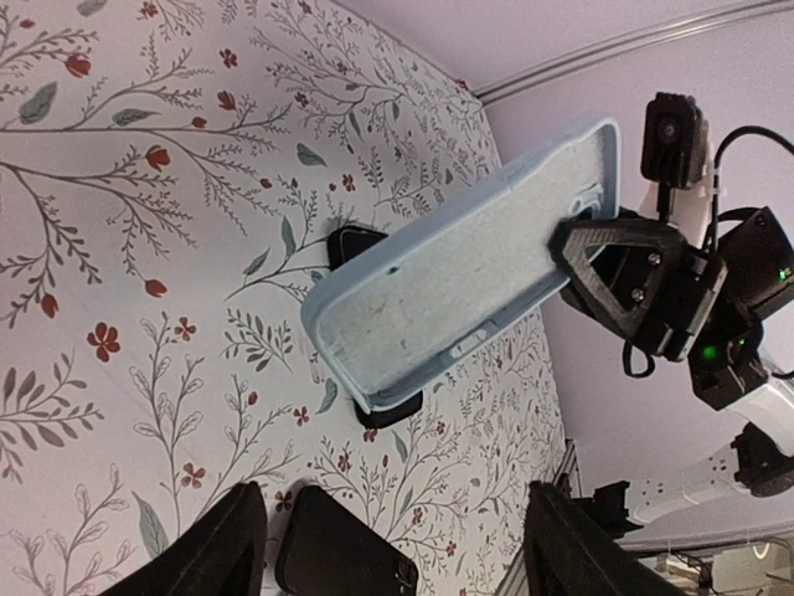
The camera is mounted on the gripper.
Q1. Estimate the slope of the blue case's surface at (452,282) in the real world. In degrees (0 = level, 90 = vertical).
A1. 52°

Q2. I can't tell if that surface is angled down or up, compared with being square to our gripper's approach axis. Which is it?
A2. Down

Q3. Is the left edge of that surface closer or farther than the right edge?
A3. Closer

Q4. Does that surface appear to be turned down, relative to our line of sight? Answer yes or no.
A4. Yes

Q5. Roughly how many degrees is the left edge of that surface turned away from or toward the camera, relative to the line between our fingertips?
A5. 28° toward the camera

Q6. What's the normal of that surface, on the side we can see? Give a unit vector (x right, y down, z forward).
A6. (0.48, 0.60, -0.64)

